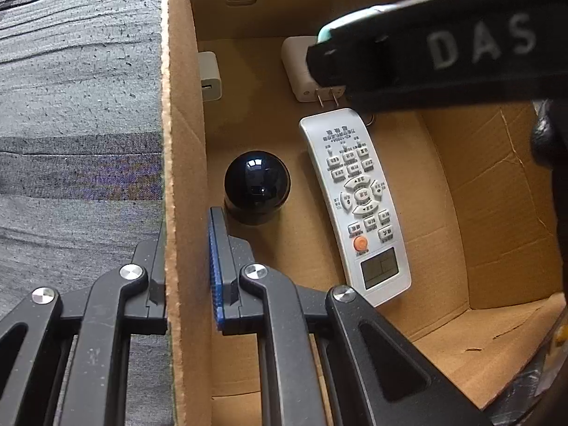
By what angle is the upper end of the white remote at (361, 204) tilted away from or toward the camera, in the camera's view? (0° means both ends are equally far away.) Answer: 0°.
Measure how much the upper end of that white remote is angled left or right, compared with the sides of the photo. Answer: 16° left.
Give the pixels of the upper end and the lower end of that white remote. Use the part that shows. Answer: (326, 107) and (382, 303)
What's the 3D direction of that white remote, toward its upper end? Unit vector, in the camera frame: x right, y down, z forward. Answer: [-0.27, -0.96, 0.06]
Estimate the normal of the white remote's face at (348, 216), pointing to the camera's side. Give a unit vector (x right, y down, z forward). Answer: [0.24, -0.13, -0.96]
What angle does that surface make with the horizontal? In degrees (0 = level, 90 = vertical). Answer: 7°.
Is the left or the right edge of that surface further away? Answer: Right.
